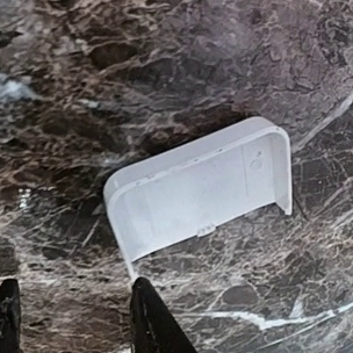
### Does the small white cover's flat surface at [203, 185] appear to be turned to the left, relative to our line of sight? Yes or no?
no

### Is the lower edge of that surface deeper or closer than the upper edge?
deeper

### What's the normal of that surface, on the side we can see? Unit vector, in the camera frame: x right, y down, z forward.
x=0.39, y=0.62, z=-0.69

